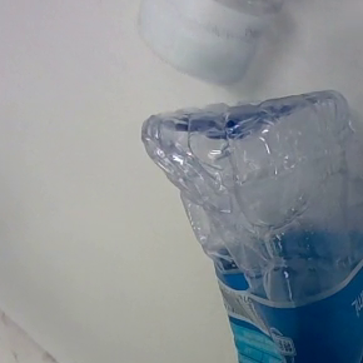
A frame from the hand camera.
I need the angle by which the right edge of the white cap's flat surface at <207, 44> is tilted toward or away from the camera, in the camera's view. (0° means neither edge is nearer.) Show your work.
Normal (right, down, forward): [-0.67, 0.21, -0.71]
Result: 39 degrees toward.

